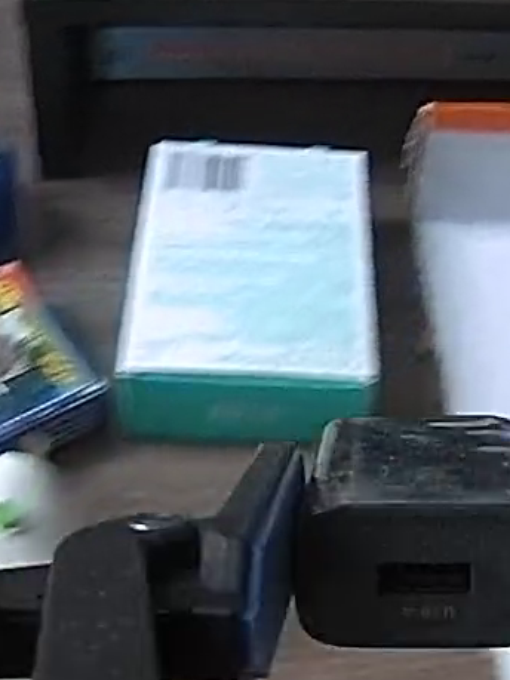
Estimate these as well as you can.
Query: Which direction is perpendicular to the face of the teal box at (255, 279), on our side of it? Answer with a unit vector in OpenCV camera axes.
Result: (0.02, -0.65, -0.76)
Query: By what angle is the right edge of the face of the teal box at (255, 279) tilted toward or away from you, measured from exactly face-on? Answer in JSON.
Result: {"direction": "away", "degrees": 2}
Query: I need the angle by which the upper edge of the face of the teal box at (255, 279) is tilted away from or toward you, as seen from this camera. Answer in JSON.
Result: {"direction": "away", "degrees": 44}
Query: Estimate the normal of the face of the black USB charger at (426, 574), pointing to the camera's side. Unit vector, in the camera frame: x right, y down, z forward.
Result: (-0.15, 0.30, -0.94)
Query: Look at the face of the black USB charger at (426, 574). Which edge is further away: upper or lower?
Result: The lower edge
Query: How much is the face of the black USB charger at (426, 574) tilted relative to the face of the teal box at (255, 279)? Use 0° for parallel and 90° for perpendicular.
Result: 59 deg
